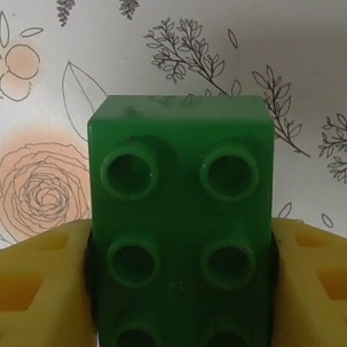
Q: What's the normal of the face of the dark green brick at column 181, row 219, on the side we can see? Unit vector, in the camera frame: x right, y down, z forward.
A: (-0.05, 0.32, -0.95)
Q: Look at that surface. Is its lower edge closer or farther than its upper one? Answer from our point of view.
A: farther
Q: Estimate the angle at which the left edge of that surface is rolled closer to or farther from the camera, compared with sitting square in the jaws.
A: farther by 3°
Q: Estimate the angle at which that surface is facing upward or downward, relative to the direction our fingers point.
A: up by 19°
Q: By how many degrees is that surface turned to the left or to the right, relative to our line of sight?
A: left by 2°
